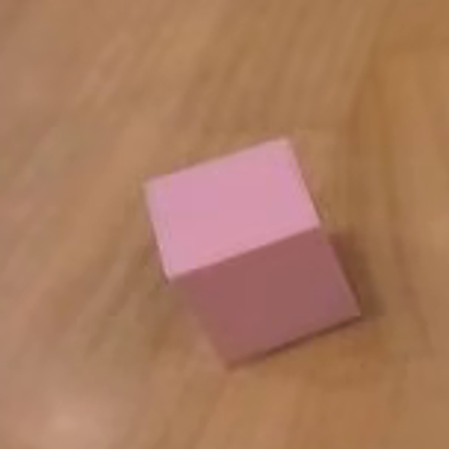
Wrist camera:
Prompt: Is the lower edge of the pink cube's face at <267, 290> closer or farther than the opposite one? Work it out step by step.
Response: Normal (right, down, forward): x=0.14, y=0.63, z=-0.76
Result: farther

